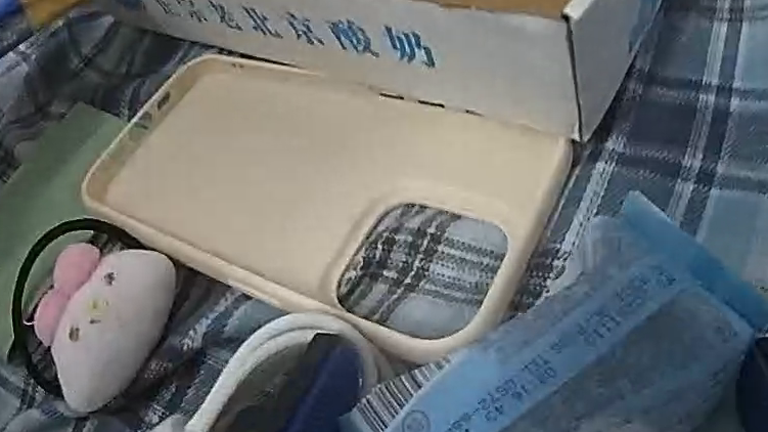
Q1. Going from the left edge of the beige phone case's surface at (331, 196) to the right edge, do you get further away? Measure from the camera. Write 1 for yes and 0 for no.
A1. 0

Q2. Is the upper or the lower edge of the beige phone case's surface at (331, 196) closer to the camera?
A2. lower

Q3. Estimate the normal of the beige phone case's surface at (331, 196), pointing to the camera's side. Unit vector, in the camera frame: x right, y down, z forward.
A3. x=-0.30, y=-0.54, z=-0.79

